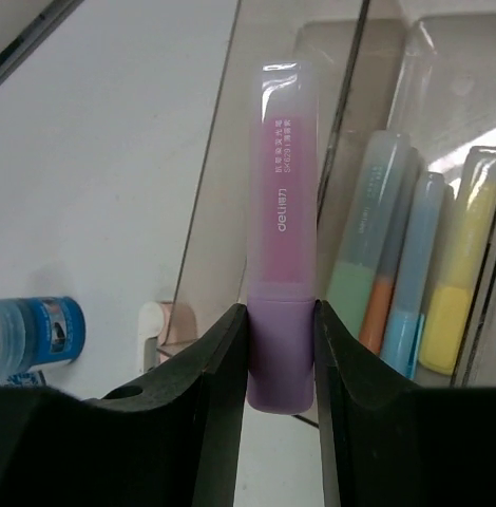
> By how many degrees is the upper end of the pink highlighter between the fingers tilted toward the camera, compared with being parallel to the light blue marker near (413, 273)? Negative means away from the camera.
-2
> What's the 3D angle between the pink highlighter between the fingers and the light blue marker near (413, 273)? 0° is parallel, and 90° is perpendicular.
8°.
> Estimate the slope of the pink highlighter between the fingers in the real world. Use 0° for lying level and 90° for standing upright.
3°.
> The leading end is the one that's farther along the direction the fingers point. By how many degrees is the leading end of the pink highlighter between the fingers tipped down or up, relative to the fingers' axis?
Up by 41°.
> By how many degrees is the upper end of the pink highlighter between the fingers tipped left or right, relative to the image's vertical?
Right by 2°.
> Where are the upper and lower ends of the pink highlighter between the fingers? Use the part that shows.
(289, 61) and (276, 413)
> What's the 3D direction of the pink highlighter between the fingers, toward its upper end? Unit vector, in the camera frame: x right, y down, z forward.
x=0.03, y=-1.00, z=-0.02
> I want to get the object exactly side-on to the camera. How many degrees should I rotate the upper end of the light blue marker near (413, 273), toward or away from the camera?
Turn it away from the camera by 2°.
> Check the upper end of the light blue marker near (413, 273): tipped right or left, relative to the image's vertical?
Right.
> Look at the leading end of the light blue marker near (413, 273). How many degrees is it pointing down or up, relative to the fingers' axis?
Up by 42°.
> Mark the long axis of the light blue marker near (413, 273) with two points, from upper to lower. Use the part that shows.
(432, 172) and (394, 374)
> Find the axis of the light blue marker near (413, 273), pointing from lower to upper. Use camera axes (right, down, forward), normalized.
x=0.17, y=-0.98, z=-0.06
